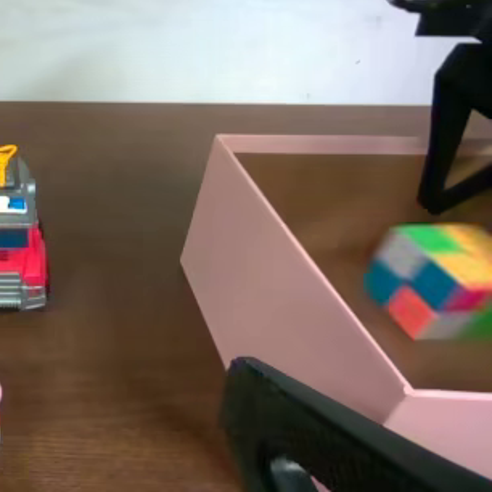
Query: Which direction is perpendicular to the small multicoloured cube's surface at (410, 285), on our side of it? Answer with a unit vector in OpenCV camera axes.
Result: [-0.86, 0.03, -0.51]
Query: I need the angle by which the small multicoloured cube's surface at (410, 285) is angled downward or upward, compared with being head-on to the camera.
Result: down by 5 degrees
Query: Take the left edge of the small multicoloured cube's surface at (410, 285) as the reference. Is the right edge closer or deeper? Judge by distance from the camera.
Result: closer
